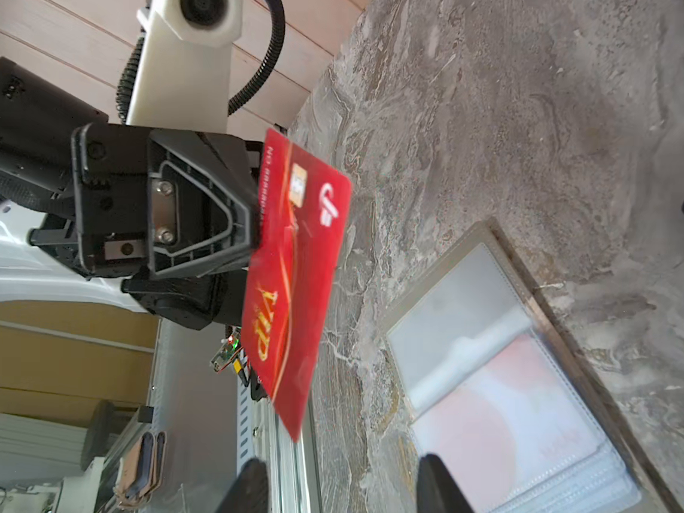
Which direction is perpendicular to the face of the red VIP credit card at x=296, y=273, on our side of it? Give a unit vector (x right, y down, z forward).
(-0.83, 0.04, -0.55)
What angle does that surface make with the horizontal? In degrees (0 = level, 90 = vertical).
19°
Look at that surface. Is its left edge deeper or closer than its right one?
deeper
